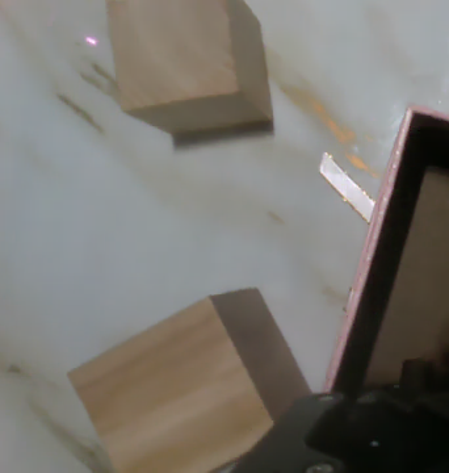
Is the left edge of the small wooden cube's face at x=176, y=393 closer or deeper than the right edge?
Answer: deeper
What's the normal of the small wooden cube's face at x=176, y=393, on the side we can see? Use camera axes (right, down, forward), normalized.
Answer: [-0.34, -0.05, -0.94]
